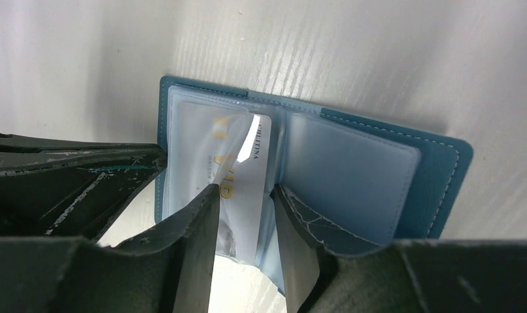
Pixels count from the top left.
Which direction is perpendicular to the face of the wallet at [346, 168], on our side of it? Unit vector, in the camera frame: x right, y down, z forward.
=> (-0.31, 0.16, -0.94)
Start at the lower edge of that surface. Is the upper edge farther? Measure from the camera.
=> no
